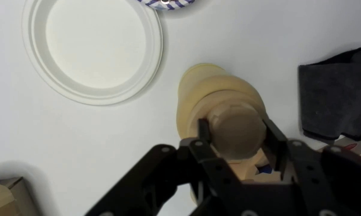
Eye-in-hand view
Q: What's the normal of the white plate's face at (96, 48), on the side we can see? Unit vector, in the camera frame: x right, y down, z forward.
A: [-0.03, 0.25, -0.97]
